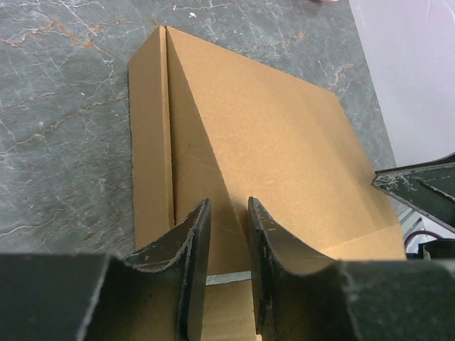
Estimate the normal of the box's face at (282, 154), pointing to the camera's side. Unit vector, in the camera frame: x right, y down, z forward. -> (0.59, -0.48, -0.65)
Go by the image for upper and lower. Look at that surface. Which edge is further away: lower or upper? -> Upper.
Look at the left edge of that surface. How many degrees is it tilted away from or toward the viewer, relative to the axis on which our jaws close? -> 37 degrees toward.
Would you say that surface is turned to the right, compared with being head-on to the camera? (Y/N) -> Y
